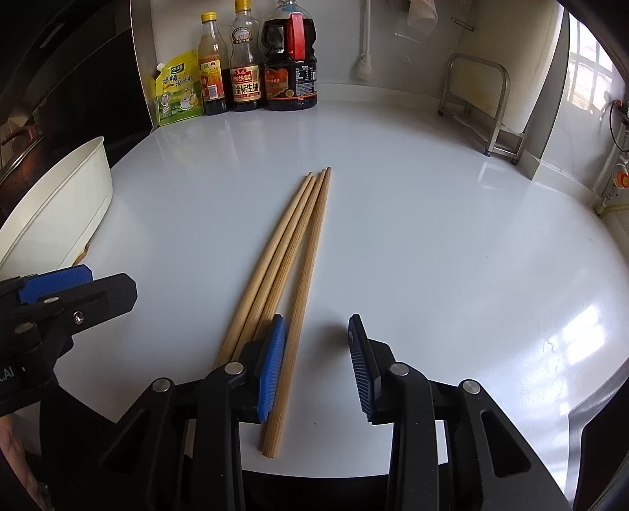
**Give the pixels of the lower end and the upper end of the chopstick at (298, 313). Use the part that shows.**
(269, 457) and (329, 167)

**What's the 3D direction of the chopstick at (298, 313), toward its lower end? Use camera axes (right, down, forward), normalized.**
[-0.15, 0.76, -0.63]

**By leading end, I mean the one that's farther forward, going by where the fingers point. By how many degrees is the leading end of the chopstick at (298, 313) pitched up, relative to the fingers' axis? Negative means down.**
39

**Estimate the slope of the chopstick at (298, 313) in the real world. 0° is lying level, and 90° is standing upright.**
1 degree.

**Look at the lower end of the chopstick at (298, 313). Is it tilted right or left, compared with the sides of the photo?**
Left.

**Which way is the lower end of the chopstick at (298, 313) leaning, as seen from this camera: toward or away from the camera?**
Toward the camera.

